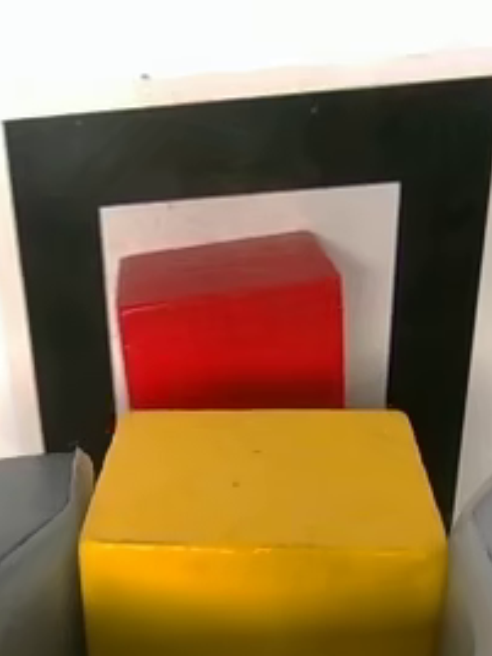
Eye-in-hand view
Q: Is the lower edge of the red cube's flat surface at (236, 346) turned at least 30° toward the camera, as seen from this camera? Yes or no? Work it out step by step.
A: Normal (right, down, forward): [0.11, 0.24, -0.96]
Result: no
